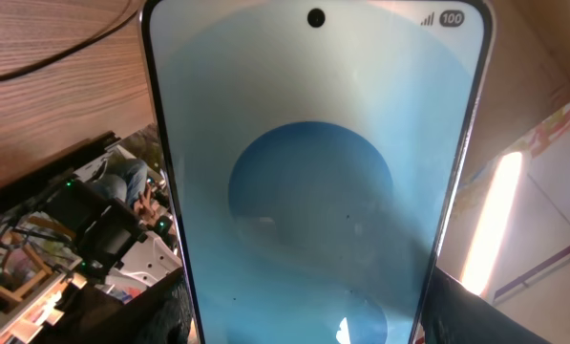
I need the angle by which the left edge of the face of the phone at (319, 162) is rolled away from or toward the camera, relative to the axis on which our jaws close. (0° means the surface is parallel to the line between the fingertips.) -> 0 deg
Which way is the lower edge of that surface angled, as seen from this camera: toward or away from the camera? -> Away
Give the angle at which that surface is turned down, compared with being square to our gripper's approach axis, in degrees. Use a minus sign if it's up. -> -5
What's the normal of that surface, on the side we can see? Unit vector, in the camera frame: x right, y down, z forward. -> [-0.06, 0.36, -0.93]
